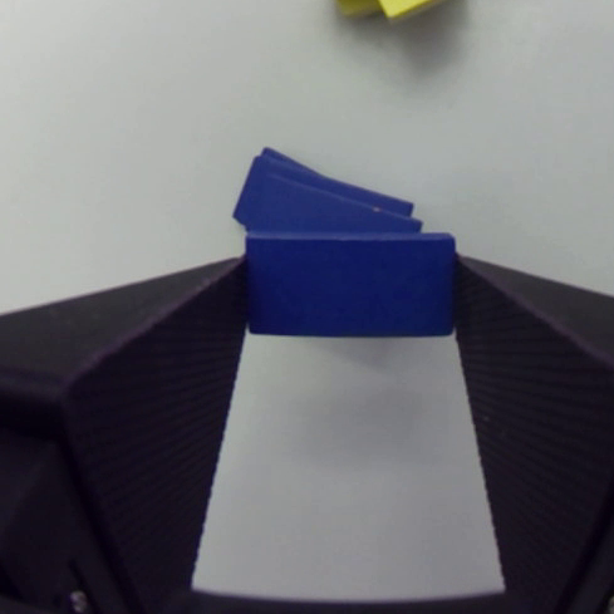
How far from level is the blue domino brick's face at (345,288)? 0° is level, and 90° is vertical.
11°

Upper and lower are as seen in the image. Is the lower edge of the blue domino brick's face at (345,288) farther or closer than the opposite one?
Farther

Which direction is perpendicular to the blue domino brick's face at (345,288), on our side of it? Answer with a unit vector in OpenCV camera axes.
x=-0.11, y=0.21, z=-0.97

